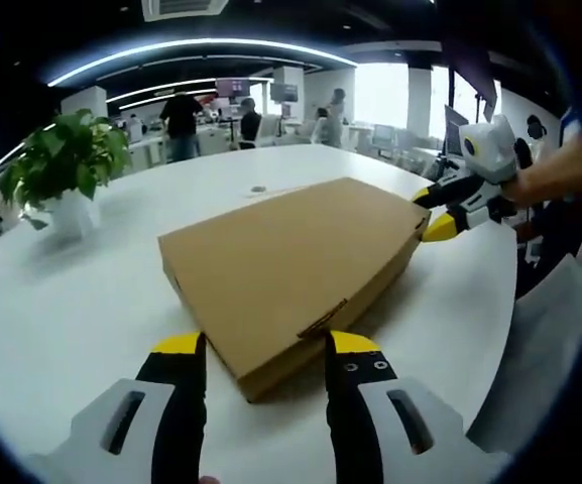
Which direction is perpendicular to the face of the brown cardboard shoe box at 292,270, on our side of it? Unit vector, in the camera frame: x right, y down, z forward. x=0.05, y=-0.81, z=-0.58
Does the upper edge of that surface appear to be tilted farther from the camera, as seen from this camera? yep
